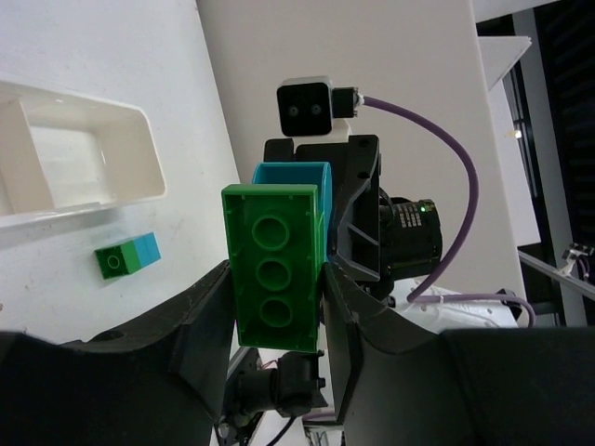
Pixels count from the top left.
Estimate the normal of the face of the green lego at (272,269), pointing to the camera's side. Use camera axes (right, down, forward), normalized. x=-0.14, y=0.24, z=-0.96
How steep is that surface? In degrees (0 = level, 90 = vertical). 89 degrees.
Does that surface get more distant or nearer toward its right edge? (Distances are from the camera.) Nearer.
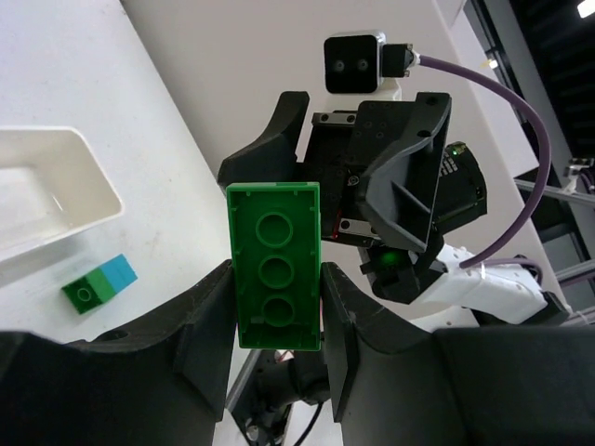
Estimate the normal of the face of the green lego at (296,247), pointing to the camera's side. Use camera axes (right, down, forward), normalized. x=-0.06, y=0.18, z=-0.98
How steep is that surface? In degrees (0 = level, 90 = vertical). 84 degrees.
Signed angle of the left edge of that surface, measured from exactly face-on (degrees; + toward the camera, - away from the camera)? -4
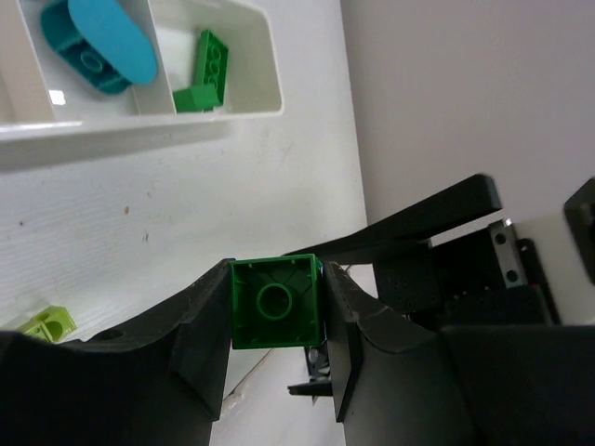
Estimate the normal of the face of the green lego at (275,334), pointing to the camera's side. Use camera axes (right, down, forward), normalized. x=-0.09, y=-0.22, z=-0.97
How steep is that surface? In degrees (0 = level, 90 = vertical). 67 degrees.
